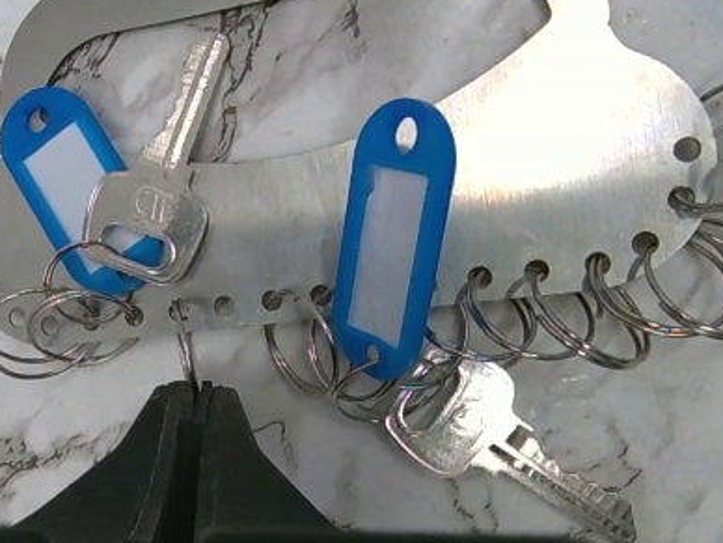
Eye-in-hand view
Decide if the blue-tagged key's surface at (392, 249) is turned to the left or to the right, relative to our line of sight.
Left.
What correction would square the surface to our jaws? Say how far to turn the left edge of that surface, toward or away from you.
Turn it toward me by 47 deg.
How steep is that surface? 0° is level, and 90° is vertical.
32 deg.
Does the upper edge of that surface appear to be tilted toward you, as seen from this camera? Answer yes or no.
Yes.
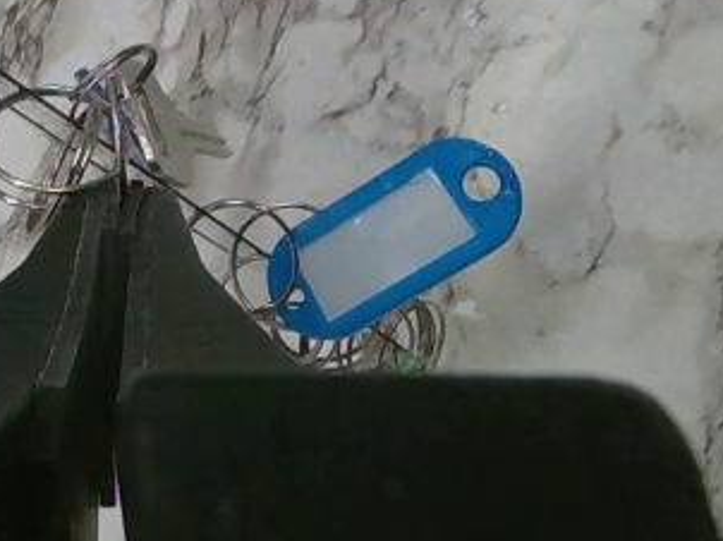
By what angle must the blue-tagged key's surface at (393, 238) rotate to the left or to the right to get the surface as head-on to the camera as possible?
Turn it right by 5 deg.
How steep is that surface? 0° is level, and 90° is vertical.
5 deg.
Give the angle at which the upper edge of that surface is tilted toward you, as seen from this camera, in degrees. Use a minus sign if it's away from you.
-8
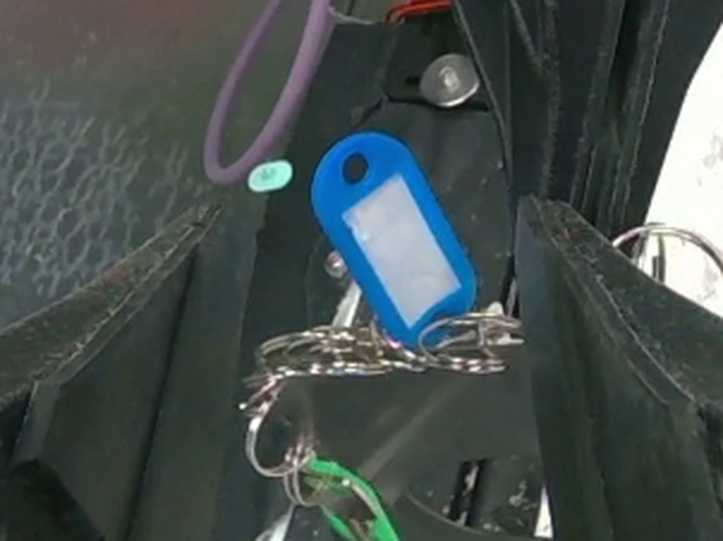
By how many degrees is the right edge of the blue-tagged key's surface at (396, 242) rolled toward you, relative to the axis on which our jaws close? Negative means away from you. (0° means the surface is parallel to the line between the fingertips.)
-16
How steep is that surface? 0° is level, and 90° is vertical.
61 deg.
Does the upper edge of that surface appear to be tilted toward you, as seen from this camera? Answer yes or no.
Yes.
